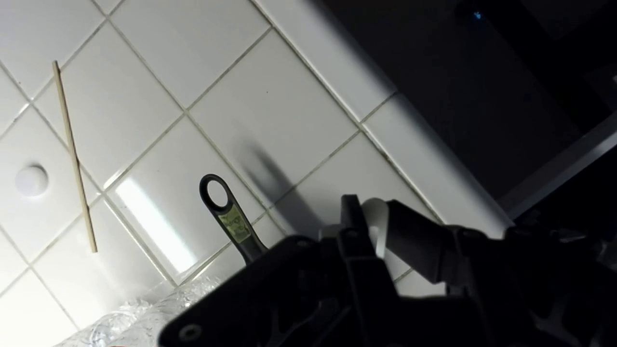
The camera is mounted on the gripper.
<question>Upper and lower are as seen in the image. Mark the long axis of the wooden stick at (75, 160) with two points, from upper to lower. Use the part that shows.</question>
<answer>(54, 60) and (94, 252)</answer>
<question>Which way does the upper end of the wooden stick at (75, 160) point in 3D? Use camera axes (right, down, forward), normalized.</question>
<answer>x=-0.20, y=-0.98, z=-0.01</answer>
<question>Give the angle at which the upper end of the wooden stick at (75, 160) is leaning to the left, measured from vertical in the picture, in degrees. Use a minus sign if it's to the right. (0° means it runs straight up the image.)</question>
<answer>12</answer>
